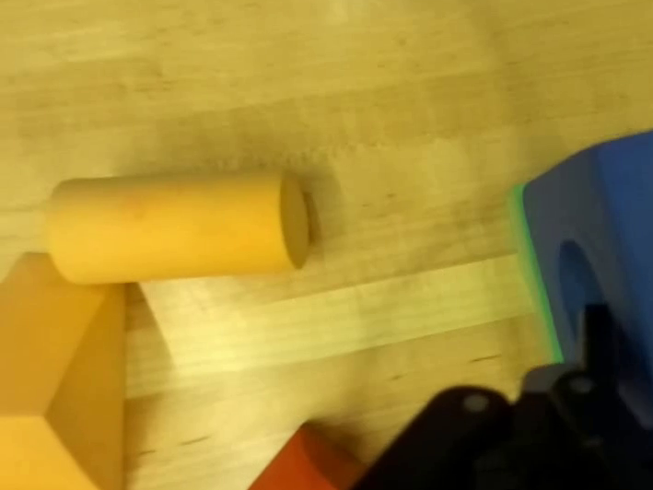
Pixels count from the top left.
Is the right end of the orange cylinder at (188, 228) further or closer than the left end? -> closer
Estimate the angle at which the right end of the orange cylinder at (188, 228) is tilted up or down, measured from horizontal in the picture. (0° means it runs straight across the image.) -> up by 5 degrees
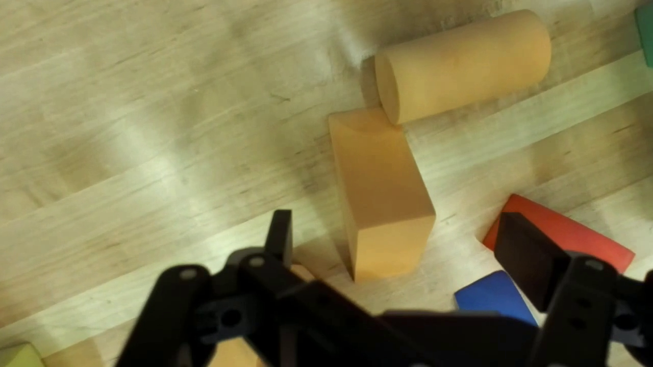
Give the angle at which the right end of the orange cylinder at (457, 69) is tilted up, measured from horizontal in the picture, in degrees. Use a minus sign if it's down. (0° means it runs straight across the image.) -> 19
